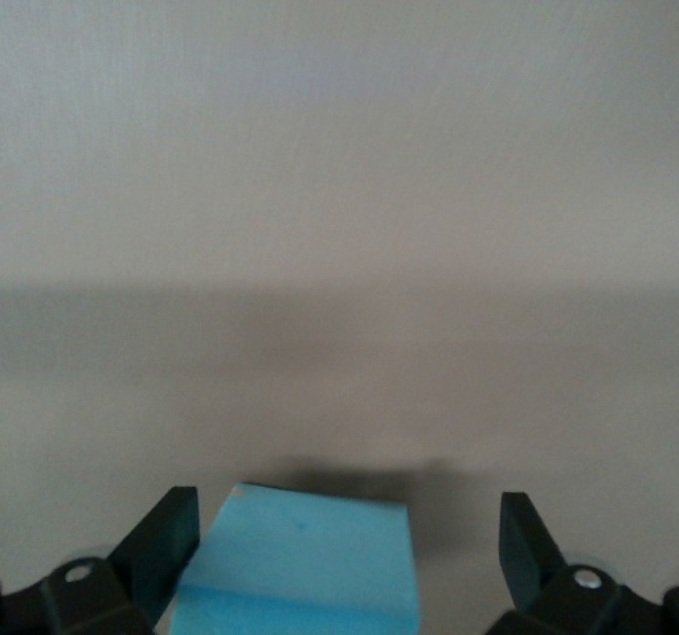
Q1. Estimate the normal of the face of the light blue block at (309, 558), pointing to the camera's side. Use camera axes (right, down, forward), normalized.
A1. x=0.13, y=-0.98, z=-0.16

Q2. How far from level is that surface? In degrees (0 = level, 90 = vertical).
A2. 84 degrees

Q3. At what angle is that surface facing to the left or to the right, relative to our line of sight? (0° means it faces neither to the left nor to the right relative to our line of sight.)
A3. right by 9 degrees

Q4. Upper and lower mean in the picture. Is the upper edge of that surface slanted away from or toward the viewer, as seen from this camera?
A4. away

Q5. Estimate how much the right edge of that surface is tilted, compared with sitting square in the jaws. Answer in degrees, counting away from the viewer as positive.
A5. 9

